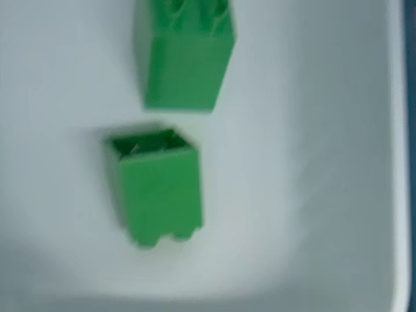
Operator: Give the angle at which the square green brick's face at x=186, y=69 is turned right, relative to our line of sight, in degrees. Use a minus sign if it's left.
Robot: 10
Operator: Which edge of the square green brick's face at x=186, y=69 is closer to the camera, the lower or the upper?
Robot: upper
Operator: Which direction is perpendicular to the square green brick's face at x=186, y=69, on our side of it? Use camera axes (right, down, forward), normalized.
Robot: (0.13, 0.84, -0.52)
